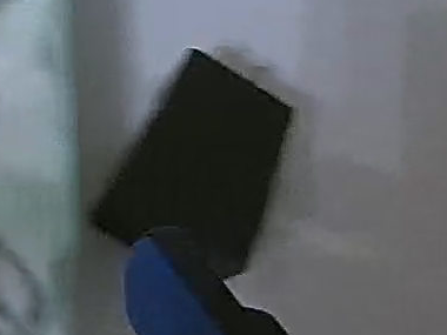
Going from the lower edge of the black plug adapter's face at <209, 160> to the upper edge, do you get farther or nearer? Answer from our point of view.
farther
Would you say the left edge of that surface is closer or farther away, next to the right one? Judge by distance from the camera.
closer
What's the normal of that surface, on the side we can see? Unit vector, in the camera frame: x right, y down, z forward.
(0.43, -0.37, -0.83)
